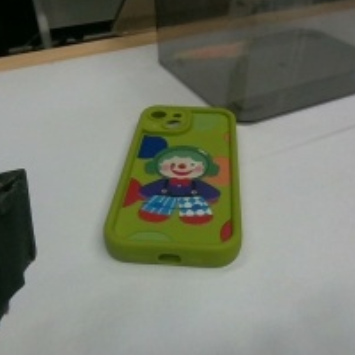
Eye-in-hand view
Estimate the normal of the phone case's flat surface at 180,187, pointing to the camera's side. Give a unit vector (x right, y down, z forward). (-0.01, -0.77, -0.64)
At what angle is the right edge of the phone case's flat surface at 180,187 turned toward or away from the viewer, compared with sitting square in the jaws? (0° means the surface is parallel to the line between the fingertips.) 0 degrees.
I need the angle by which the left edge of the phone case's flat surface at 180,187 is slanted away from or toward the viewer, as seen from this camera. 0 degrees.
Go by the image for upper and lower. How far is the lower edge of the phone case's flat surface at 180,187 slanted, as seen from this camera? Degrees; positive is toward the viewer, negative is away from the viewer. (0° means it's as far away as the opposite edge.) 49
